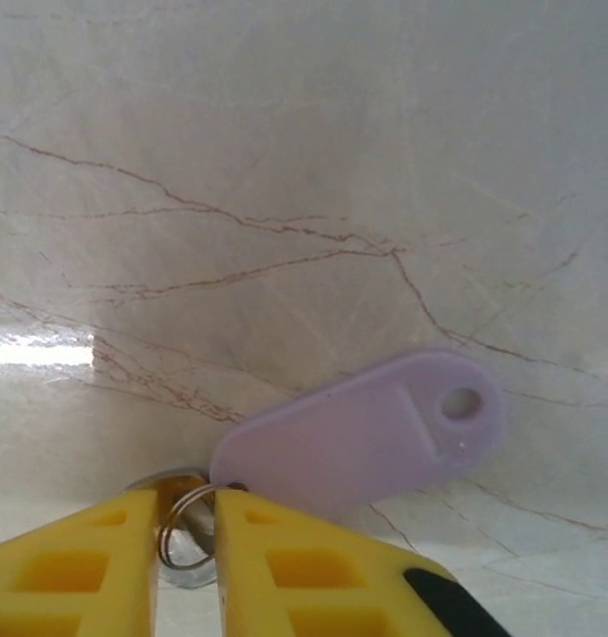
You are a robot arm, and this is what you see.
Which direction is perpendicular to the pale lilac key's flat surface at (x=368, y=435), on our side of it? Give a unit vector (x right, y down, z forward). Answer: x=0.07, y=0.37, z=-0.93
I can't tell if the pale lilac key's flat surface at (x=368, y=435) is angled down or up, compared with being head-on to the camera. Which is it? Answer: Down
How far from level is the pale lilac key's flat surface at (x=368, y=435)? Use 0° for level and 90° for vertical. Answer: 1 deg
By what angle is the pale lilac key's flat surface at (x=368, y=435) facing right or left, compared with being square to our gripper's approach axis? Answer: Left by 8 deg
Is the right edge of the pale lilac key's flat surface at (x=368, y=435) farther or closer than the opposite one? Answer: Farther
